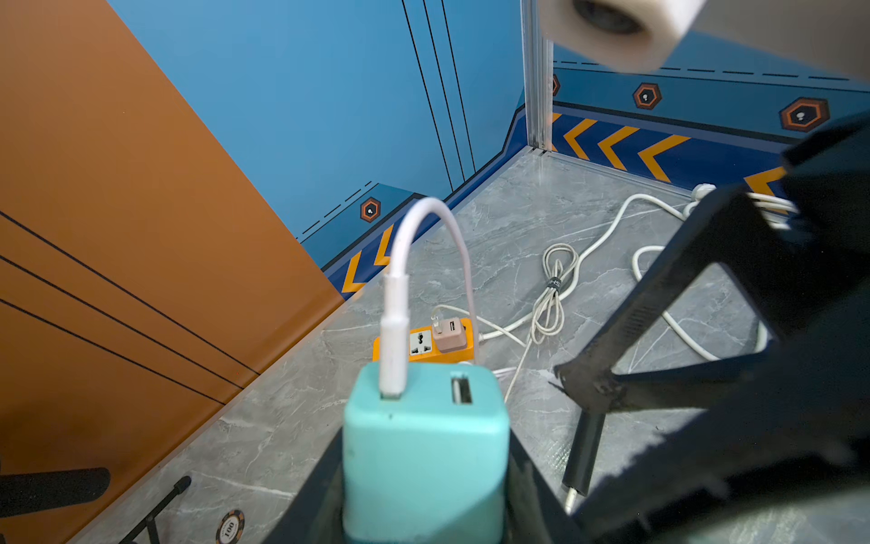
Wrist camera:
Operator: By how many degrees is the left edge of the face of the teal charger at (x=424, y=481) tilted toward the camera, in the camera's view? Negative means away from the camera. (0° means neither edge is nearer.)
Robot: 0
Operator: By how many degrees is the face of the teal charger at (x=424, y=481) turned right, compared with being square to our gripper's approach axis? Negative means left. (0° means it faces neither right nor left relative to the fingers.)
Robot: 0
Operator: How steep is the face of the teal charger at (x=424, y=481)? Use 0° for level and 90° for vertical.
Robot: 47°.
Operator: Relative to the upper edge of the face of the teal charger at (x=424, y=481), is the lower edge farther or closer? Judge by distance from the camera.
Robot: Farther.
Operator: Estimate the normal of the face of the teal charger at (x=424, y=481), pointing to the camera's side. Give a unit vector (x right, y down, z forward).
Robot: [0.03, 0.08, -1.00]
